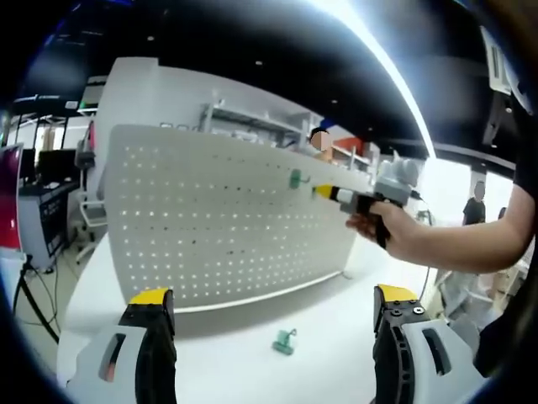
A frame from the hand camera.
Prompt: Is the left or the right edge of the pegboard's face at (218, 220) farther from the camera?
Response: Right

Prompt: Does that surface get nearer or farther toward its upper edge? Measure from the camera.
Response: Nearer

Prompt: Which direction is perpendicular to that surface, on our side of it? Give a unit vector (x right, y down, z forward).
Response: [0.51, 0.23, -0.83]

